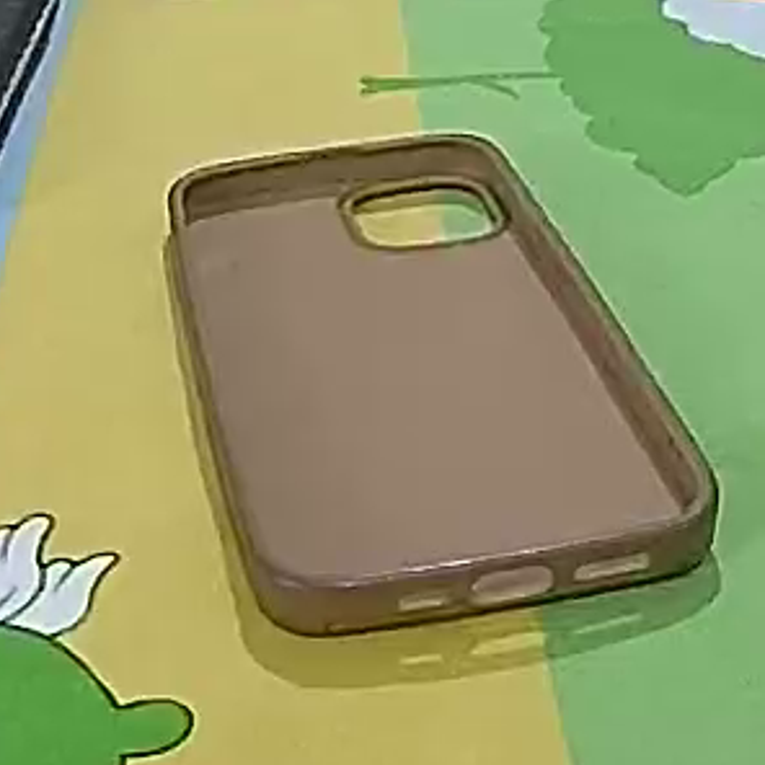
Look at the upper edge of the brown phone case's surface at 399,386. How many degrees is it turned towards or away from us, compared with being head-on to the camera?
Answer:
57° away from us
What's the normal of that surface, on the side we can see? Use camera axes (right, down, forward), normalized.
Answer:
x=-0.03, y=-0.84, z=-0.54
